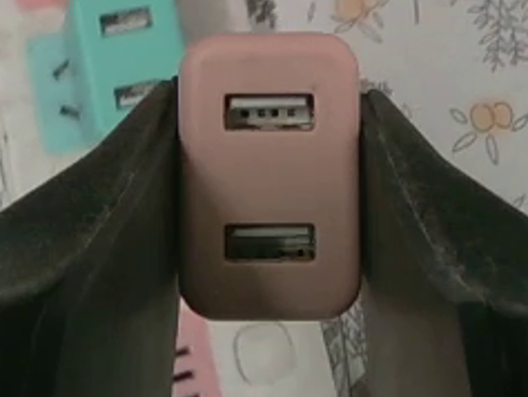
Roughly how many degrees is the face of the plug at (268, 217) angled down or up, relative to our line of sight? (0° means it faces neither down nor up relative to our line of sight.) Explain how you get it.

Normal (right, down, forward): x=0.02, y=0.28, z=-0.96
Result: 18° down

